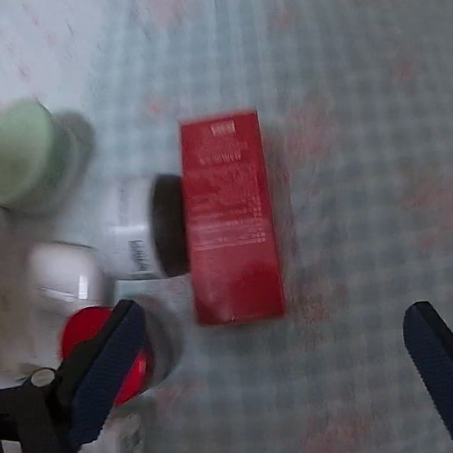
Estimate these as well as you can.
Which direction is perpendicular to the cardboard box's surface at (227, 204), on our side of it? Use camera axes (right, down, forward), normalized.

x=-0.14, y=-0.16, z=-0.98

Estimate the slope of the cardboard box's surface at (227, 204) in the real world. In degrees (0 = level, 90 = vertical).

2 degrees

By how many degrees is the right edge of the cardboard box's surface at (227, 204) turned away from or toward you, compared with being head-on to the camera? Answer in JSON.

{"direction": "toward", "degrees": 8}

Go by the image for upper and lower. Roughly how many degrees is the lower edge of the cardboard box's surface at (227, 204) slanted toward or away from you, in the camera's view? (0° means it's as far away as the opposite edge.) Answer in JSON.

{"direction": "toward", "degrees": 13}

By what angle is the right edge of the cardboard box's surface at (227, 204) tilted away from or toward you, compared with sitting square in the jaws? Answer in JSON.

{"direction": "toward", "degrees": 1}

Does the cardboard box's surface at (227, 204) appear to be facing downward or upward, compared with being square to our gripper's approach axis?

up

